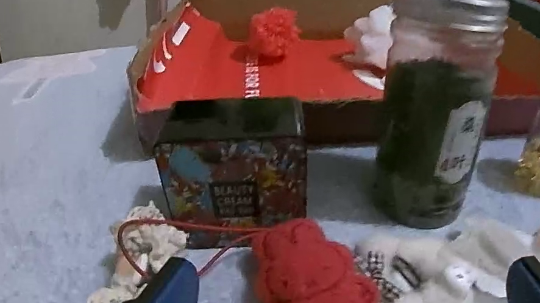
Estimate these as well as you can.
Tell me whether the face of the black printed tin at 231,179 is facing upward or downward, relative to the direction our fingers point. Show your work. Normal (right, down, forward): x=0.02, y=0.55, z=-0.84
Fingers: x=0.20, y=-0.26, z=0.94
Result: Down.
